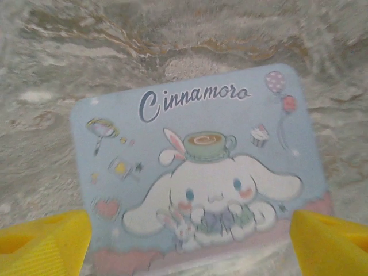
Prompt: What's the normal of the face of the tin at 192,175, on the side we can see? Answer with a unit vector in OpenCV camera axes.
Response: [0.06, -0.11, -0.99]

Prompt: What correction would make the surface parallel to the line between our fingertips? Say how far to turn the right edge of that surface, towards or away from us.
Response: Turn it 5° towards us.

